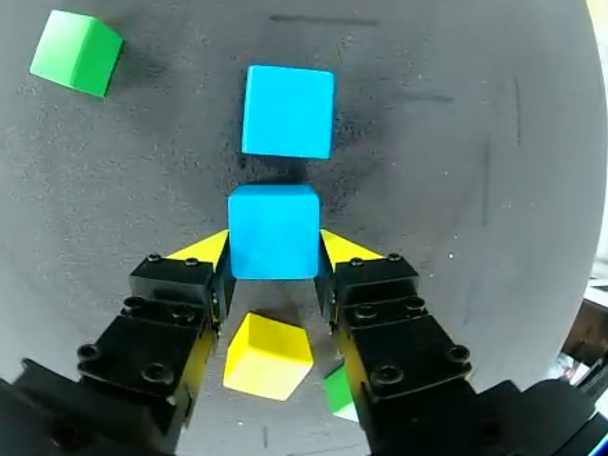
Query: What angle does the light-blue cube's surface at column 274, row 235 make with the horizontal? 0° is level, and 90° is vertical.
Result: 1°
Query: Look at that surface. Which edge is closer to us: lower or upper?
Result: upper
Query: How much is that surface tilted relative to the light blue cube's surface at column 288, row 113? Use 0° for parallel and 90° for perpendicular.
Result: 1°
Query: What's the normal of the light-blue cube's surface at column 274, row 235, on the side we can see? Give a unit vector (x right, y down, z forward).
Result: x=0.12, y=0.28, z=-0.95
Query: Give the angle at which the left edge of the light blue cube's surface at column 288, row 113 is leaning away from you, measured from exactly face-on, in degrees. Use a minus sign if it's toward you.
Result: -4
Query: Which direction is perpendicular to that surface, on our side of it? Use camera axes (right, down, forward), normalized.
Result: x=0.13, y=0.30, z=-0.95
